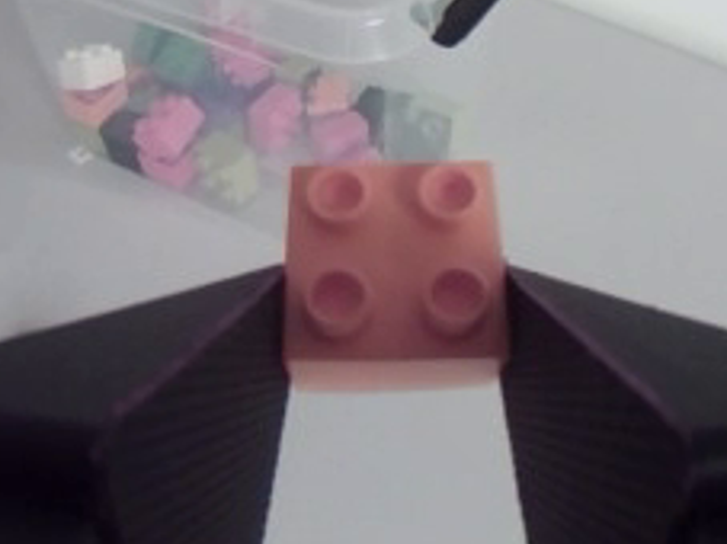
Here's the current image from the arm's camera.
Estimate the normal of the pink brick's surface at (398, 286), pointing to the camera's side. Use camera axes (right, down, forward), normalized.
x=-0.07, y=-0.24, z=-0.97
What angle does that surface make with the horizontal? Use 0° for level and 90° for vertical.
26°
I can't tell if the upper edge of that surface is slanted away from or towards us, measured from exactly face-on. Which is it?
Away from us
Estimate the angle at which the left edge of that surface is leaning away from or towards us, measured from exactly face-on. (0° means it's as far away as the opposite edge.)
1° away from us
